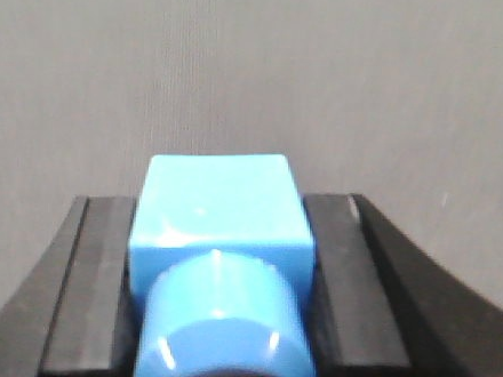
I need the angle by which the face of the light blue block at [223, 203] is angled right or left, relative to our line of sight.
Right by 1°.
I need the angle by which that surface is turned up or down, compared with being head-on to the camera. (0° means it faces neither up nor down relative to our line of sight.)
Up by 56°.
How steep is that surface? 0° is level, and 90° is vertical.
29°.
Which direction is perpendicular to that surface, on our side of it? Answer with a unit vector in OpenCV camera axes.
(0.03, -0.84, -0.54)
